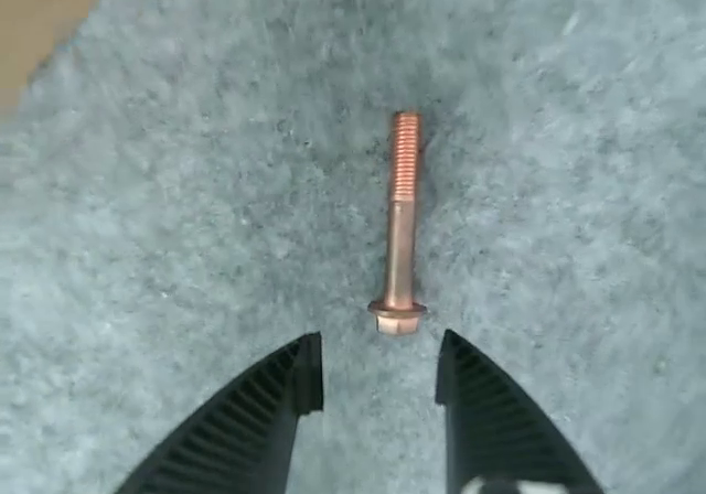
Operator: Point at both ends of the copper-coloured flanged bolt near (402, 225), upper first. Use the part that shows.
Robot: (407, 111) and (397, 334)
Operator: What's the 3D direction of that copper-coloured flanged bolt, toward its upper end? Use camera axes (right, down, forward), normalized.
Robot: (0.03, -0.99, -0.11)
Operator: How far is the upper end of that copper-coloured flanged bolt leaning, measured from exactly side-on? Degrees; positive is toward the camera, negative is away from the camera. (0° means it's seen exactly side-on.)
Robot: 4
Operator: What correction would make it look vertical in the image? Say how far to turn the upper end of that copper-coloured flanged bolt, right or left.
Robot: Turn it left by 3 degrees
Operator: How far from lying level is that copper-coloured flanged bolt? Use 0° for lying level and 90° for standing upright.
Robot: 2 degrees
